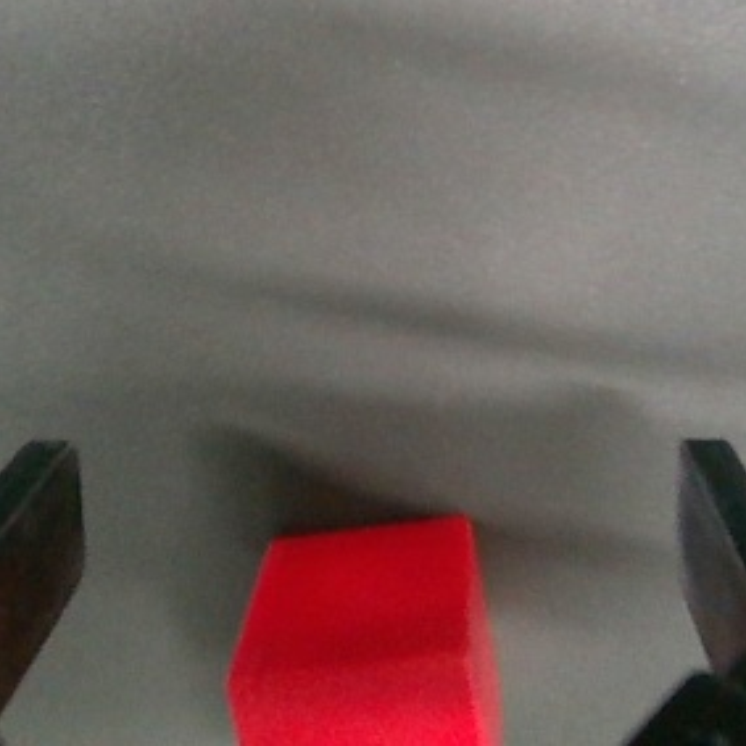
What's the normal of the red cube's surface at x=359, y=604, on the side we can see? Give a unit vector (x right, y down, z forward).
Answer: (-0.13, -0.92, -0.37)
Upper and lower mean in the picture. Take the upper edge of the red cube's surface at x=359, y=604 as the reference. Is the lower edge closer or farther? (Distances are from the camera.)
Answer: closer
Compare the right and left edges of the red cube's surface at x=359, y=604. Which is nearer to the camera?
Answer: the right edge
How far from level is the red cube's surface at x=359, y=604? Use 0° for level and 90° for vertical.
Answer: 90 degrees
